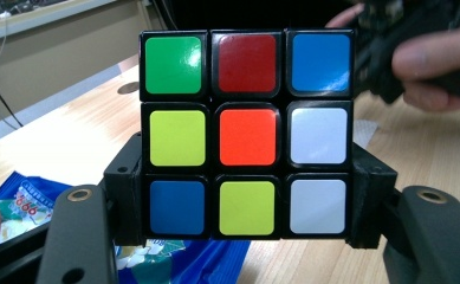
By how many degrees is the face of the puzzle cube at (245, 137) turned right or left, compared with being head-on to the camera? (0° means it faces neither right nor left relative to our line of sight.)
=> Right by 5 degrees.
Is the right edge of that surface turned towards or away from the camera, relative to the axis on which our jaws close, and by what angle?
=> Towards by 3 degrees.
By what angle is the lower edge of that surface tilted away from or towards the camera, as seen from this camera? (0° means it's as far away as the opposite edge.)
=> Away by 3 degrees.
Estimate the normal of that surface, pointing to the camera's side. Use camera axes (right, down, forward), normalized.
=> [0.03, 0.06, -1.00]
